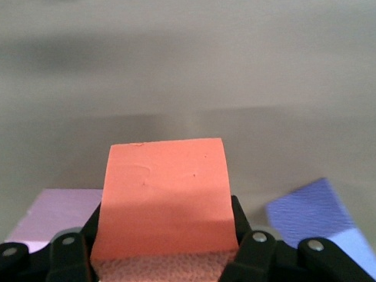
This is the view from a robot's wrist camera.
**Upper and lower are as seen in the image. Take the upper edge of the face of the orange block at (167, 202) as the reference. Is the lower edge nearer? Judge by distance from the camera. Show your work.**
Normal (right, down, forward): (-0.03, -0.71, -0.71)
Result: Yes.

